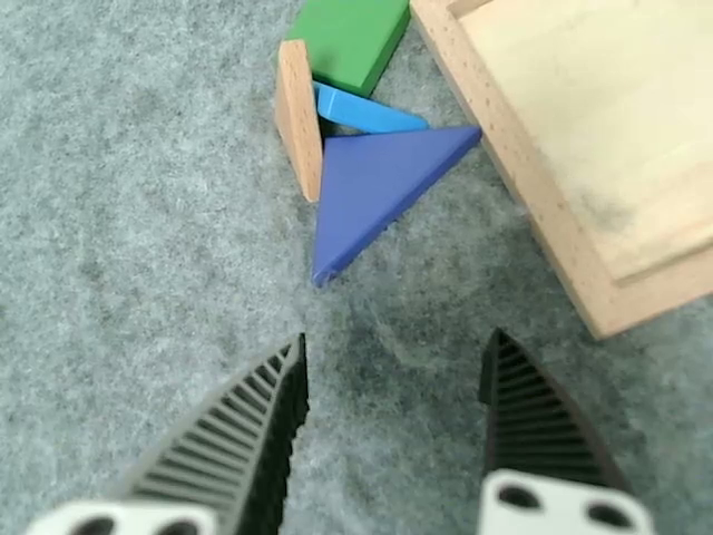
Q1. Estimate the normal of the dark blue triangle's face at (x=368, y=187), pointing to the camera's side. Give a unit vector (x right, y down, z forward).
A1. x=-0.14, y=-0.29, z=-0.95

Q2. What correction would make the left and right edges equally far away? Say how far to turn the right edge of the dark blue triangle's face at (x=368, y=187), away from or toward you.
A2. turn it 8° away from me

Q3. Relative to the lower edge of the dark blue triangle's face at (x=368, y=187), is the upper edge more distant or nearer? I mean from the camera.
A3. more distant

